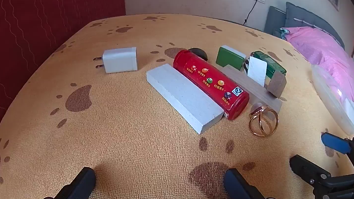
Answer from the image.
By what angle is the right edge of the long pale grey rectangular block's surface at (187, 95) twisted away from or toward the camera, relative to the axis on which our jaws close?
Toward the camera by 4 degrees
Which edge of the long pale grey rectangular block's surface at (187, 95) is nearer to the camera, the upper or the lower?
The lower edge
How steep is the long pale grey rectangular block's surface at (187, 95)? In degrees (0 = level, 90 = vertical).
5 degrees
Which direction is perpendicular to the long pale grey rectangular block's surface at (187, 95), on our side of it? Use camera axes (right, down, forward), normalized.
(0.03, -0.67, -0.74)
